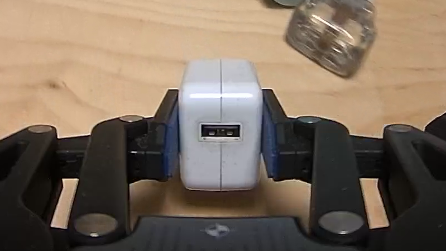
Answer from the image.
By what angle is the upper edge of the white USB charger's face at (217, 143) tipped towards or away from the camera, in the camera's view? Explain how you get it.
Normal (right, down, forward): x=0.00, y=0.45, z=-0.89
Result: towards by 29 degrees
